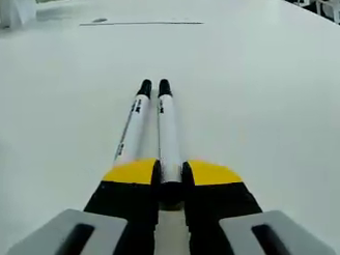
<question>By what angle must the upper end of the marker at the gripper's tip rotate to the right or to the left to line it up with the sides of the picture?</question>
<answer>turn it to the right by 4°</answer>
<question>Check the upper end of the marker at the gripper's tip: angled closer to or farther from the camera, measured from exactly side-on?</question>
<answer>farther from the camera</answer>
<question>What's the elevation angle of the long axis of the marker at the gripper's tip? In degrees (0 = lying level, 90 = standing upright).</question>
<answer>3°</answer>
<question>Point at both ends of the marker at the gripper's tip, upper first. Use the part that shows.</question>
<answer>[164, 79] and [173, 205]</answer>
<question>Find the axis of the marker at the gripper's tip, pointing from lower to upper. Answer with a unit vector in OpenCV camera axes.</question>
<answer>[-0.05, -0.62, 0.78]</answer>
